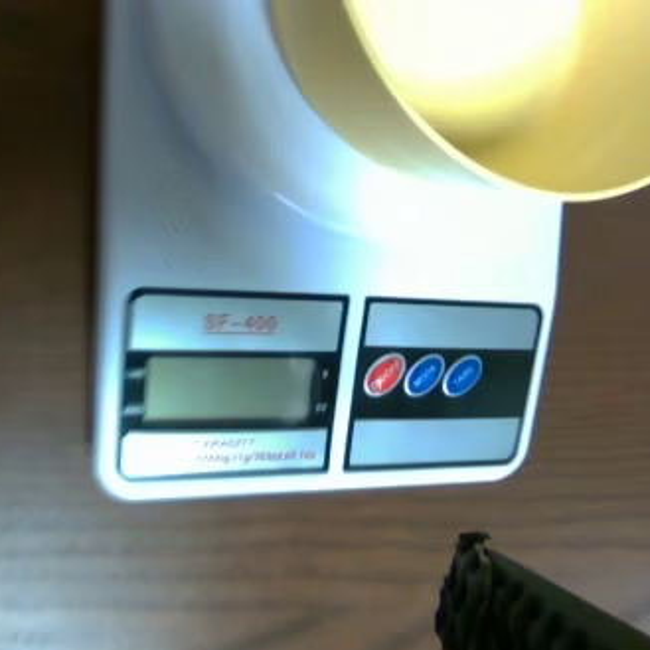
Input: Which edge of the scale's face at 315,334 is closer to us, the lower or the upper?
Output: upper
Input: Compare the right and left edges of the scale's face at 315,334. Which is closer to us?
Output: left
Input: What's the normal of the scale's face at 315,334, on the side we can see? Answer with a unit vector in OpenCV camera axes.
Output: [0.50, 0.15, -0.85]
